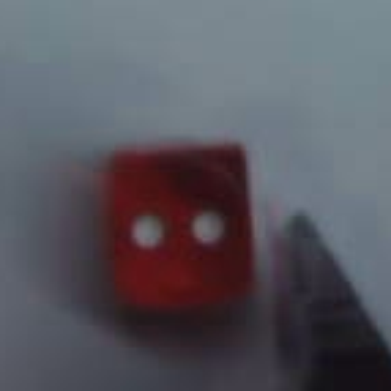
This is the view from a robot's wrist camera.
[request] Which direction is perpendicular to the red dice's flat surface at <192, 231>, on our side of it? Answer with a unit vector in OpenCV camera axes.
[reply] x=0.05, y=0.12, z=-0.99
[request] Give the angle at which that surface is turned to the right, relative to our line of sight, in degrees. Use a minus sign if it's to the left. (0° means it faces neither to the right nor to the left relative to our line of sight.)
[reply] 3
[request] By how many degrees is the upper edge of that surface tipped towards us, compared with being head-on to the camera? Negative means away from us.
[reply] 8
